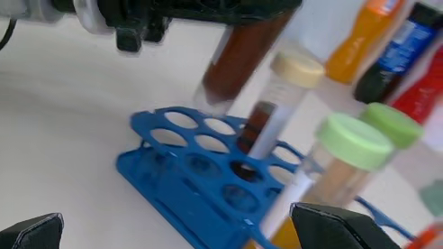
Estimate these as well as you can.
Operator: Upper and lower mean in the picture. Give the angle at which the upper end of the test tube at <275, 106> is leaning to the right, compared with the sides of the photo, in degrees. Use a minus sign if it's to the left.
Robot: 29
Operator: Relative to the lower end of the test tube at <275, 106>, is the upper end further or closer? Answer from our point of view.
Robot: closer
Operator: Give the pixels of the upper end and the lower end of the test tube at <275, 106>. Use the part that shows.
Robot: <306, 51> and <248, 155>
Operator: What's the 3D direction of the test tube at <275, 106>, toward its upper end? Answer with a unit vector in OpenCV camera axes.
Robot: (0.38, -0.83, -0.42)
